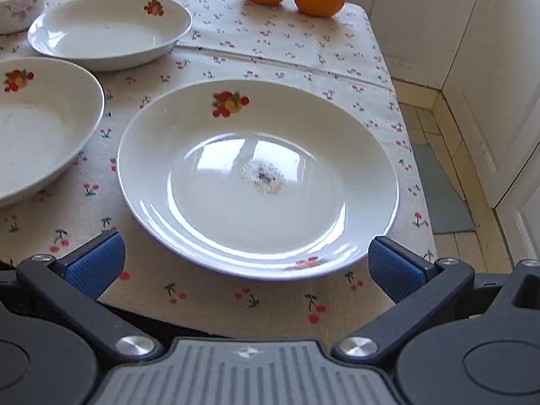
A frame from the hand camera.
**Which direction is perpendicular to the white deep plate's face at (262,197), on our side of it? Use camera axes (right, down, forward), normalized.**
(0.12, -0.66, -0.74)

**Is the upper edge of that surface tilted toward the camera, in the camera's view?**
no

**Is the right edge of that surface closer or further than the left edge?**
further

